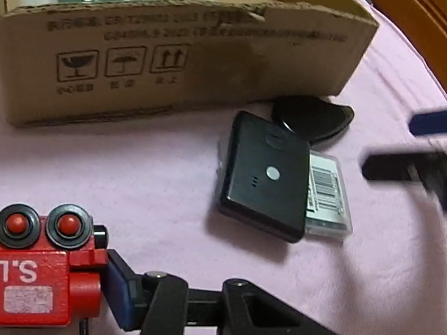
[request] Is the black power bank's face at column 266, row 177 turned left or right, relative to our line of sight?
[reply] Right
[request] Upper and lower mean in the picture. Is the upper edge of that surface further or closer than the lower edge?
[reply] Further
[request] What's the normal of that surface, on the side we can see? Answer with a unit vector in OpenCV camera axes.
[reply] [0.37, -0.55, -0.75]
